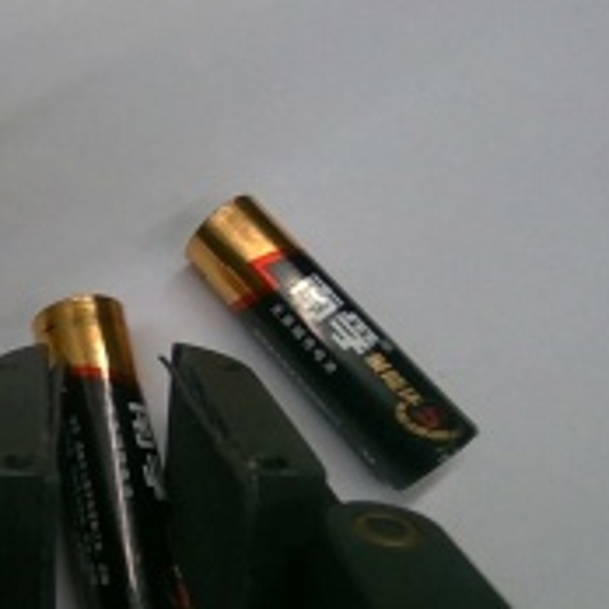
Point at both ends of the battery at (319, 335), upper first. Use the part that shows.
(212, 213) and (434, 466)

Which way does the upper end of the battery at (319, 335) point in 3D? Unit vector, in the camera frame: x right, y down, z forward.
[-0.64, -0.75, 0.15]

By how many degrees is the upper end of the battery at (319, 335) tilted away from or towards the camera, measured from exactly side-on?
7 degrees away

